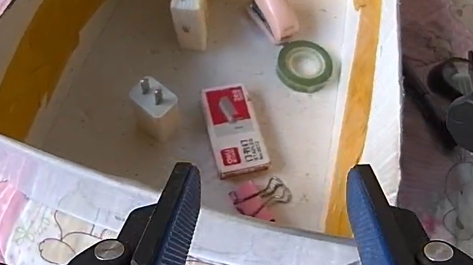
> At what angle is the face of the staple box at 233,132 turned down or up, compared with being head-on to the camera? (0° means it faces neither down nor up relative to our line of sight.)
26° up
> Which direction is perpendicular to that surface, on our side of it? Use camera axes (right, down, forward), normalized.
x=0.08, y=-0.43, z=-0.90
